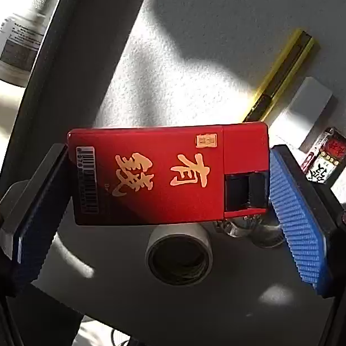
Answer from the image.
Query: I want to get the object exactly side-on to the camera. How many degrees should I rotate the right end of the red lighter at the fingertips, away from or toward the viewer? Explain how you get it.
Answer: Ends: right (270, 167); left (68, 178)
Axis, left to right (right, down, forward): x=1.00, y=-0.06, z=0.03
Result: Turn it 1 degree toward the viewer.
